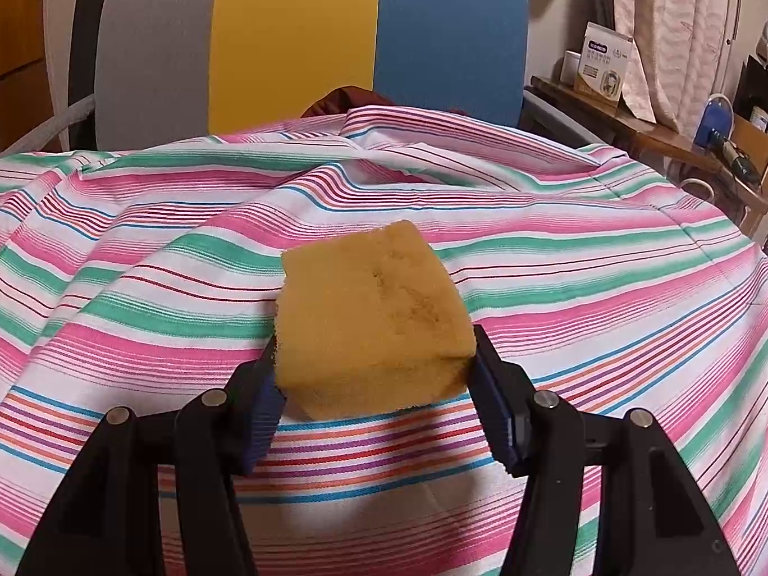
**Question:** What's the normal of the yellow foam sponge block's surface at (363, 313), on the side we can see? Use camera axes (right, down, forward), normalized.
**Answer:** [-0.05, -0.69, -0.73]

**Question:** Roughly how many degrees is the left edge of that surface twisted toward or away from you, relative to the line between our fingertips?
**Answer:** Away by 4°

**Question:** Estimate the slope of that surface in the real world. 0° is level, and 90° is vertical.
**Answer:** 10°

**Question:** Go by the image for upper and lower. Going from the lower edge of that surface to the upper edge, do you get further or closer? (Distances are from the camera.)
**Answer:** Further

